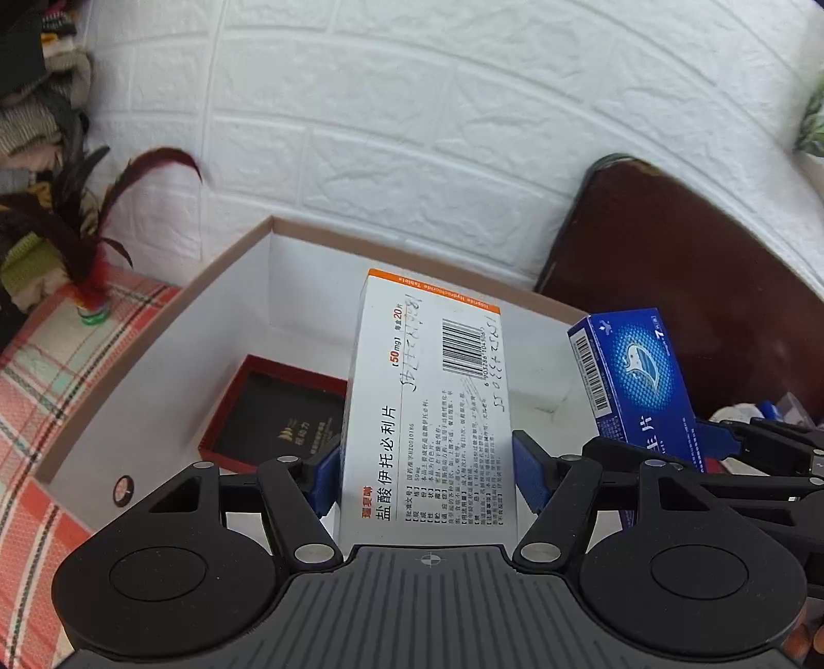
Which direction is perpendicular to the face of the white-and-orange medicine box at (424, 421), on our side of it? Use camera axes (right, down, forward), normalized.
(0.36, -0.47, -0.80)
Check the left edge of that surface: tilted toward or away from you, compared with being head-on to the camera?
Toward.
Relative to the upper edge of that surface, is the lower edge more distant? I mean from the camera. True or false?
False.
